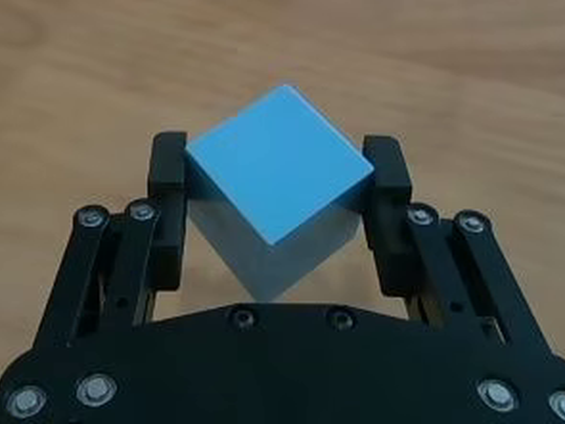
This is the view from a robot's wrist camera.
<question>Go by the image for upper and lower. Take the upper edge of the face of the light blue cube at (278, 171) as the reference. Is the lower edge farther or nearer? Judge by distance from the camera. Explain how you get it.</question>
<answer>Normal (right, down, forward): x=0.06, y=-0.51, z=-0.86
Result: nearer</answer>
